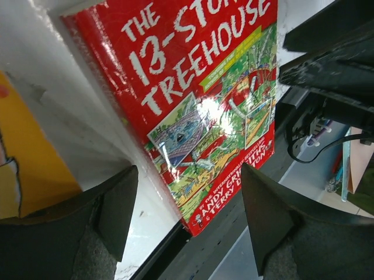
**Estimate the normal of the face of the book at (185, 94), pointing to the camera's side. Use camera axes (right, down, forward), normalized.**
[0.65, 0.40, -0.65]

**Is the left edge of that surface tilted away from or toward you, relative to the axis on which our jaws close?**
toward

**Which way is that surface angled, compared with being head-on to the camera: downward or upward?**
down

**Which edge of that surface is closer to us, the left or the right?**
left

